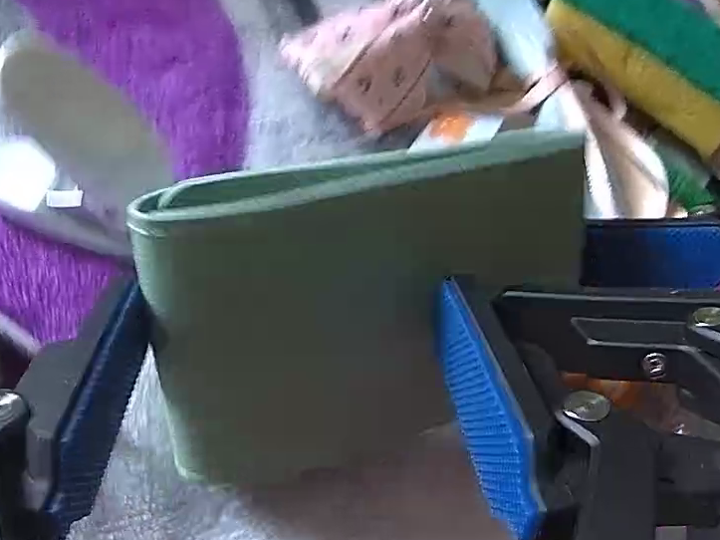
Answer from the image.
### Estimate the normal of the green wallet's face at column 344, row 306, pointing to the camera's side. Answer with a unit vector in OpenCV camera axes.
x=0.39, y=0.31, z=-0.86

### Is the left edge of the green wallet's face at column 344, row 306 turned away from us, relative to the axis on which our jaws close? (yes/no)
no

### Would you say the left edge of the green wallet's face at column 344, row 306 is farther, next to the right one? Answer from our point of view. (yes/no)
no

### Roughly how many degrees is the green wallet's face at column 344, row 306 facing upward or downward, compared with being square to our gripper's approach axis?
upward by 9 degrees

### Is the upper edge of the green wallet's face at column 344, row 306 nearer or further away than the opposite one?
nearer

